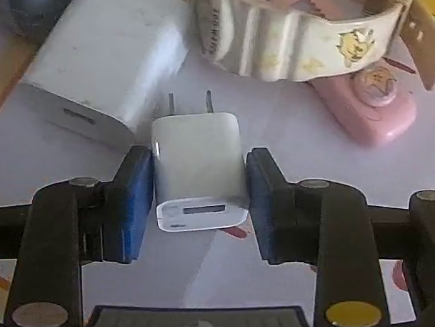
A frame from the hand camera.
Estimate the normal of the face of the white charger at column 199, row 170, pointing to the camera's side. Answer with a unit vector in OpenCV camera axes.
x=0.02, y=-0.52, z=-0.85
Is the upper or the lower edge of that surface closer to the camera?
lower
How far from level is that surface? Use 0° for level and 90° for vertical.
10 degrees
